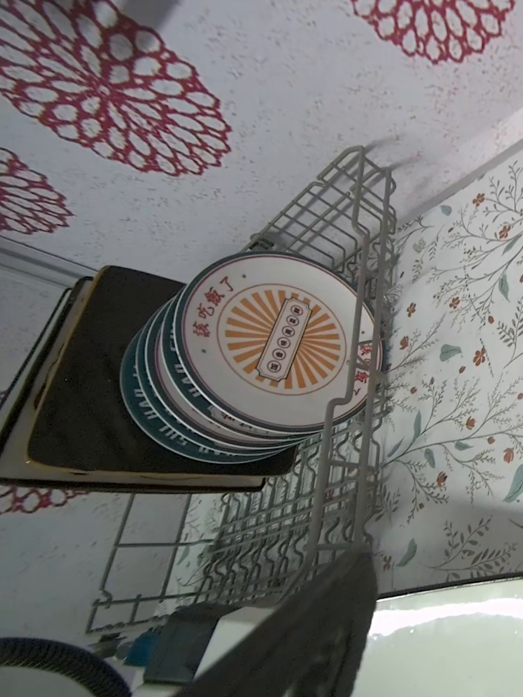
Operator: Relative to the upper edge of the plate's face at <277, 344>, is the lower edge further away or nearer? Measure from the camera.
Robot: nearer
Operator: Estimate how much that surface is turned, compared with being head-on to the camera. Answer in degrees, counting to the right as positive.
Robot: 20
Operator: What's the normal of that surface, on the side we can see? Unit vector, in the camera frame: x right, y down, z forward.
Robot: (0.29, -0.35, -0.89)
